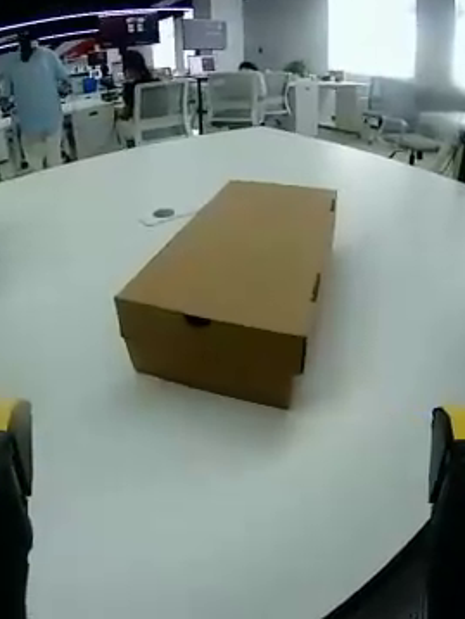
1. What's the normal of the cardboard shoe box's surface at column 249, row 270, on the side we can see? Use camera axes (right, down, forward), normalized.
x=-0.03, y=-0.78, z=-0.63
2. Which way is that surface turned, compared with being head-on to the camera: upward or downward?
Upward.
